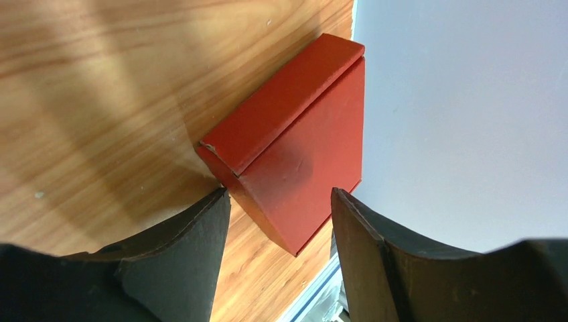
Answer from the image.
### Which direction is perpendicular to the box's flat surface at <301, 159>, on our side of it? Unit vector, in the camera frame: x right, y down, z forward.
[0.68, 0.44, -0.58]

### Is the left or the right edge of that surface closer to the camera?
Left.

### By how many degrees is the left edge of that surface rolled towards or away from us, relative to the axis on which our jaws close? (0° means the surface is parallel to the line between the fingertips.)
Towards by 43°.

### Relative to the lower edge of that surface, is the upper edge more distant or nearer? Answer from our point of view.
Nearer.

